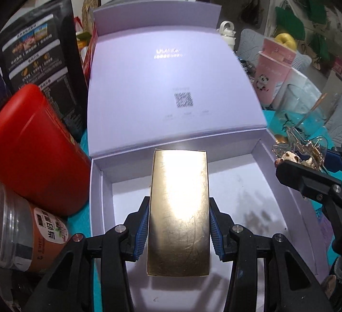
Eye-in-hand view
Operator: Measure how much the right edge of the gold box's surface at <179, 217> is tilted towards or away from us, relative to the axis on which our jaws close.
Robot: 1 deg away
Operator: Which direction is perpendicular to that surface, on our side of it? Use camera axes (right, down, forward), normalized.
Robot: x=-0.01, y=-0.46, z=-0.89
